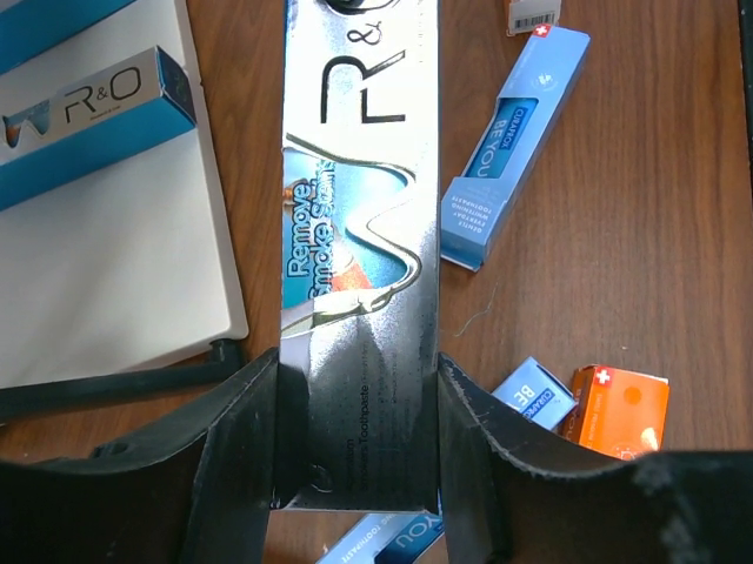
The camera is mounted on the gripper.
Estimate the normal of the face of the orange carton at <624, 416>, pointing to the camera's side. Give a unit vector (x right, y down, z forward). [-0.23, -0.28, -0.93]
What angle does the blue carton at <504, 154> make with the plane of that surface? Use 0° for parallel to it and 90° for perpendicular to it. 1°.
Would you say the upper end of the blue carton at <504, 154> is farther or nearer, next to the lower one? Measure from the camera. Farther.
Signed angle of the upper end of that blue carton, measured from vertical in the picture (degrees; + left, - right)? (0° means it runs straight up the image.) -27
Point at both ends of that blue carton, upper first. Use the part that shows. <567, 27> and <450, 261>
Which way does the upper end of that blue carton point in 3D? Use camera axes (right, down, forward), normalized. [0.46, -0.87, 0.17]
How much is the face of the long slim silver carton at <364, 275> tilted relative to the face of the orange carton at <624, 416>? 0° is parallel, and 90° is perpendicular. 11°.
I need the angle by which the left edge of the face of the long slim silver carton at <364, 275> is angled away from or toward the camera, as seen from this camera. 7° away.
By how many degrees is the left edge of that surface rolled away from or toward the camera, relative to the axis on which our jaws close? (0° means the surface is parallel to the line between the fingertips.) 5° away.
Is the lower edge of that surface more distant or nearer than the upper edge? Nearer.
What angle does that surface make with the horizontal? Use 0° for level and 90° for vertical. 11°.
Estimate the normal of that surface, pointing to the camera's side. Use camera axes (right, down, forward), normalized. [-0.09, -0.16, -0.98]
